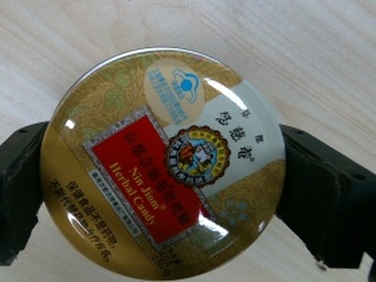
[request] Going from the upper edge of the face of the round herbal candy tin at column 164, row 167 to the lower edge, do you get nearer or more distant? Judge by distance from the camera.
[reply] more distant
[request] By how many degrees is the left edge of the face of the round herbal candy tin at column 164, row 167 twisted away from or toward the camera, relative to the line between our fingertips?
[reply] away by 2°
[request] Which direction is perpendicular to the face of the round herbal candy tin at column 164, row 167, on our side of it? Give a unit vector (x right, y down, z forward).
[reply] (0.16, 0.26, -0.95)
